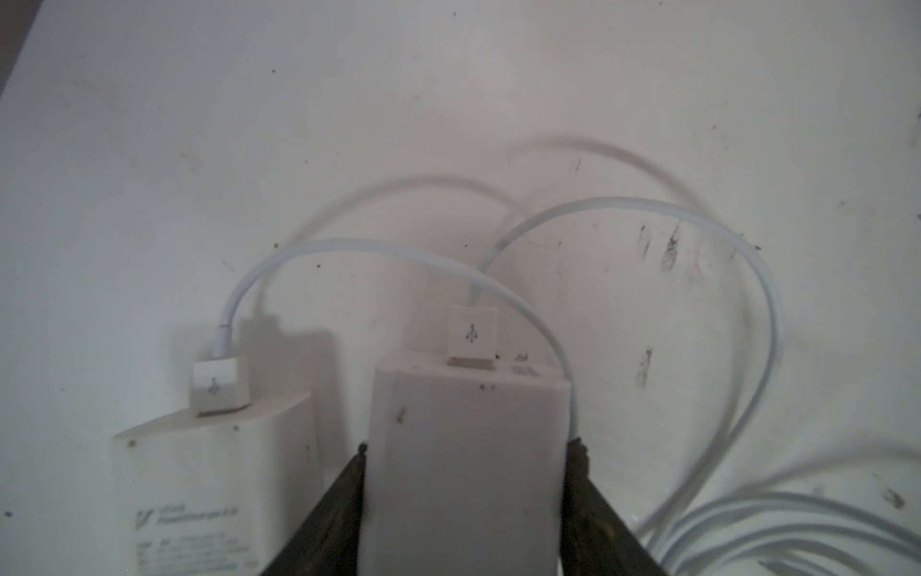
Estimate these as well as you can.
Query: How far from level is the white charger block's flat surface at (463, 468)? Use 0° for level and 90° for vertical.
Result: 2 deg
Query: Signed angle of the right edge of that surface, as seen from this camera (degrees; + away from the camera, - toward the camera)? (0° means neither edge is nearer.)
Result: 0
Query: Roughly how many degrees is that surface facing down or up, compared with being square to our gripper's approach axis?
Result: up by 29 deg
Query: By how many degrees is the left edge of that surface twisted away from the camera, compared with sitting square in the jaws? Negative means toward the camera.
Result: 1
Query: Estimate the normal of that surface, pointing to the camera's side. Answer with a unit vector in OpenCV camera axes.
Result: [-0.01, -0.02, -1.00]
